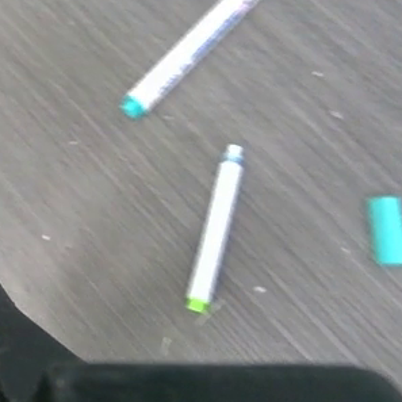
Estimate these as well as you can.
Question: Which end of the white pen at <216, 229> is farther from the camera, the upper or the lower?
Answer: the upper end

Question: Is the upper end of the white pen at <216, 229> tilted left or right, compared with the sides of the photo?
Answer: right

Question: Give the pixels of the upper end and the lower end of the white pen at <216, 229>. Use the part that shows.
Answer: <236, 145> and <196, 311>

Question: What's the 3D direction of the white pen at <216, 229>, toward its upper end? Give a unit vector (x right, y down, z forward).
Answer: x=0.21, y=-0.96, z=0.19

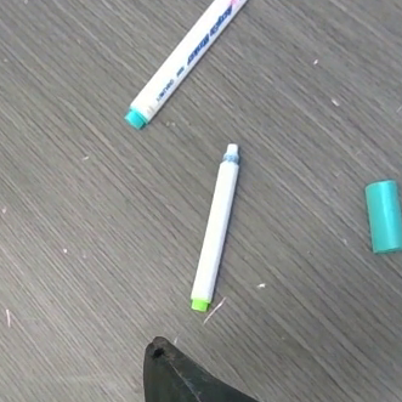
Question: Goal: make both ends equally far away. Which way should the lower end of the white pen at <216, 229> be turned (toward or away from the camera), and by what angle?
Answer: turn it 7 degrees away from the camera

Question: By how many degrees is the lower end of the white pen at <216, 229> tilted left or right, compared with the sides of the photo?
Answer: 12 degrees left

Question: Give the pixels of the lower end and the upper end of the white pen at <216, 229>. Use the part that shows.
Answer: <199, 311> and <233, 144>

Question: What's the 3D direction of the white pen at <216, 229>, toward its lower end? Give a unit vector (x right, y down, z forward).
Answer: x=-0.18, y=0.97, z=-0.17

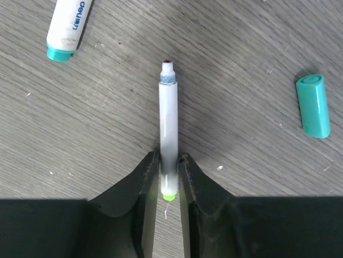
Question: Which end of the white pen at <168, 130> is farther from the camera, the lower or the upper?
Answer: the lower end

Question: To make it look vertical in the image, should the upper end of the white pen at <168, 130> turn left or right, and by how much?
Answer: turn it 1 degree right

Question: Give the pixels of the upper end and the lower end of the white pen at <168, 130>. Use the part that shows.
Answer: <167, 60> and <170, 200>

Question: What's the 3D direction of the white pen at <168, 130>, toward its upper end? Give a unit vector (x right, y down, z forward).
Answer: x=-0.01, y=-0.90, z=-0.44

